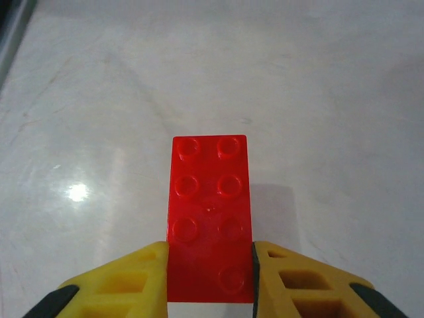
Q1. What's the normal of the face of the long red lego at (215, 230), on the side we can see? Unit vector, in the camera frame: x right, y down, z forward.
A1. [-0.05, -0.33, -0.94]

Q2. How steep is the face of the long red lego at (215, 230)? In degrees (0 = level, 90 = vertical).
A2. 2 degrees

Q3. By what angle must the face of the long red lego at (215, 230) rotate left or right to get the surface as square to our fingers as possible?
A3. turn it 4 degrees right

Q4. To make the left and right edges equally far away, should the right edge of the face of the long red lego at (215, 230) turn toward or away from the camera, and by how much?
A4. turn it 2 degrees away from the camera

